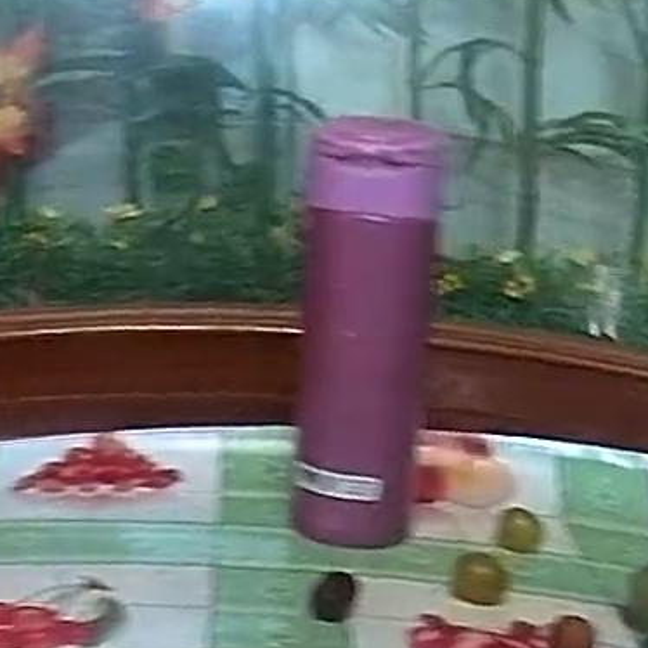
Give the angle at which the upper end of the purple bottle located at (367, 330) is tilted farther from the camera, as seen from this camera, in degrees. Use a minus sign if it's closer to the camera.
-11
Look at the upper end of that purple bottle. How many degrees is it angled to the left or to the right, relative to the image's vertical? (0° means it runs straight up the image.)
5° right
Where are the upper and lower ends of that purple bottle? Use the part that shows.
(382, 117) and (347, 546)
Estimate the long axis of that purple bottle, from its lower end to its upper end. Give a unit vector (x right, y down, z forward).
x=0.08, y=-0.98, z=-0.18
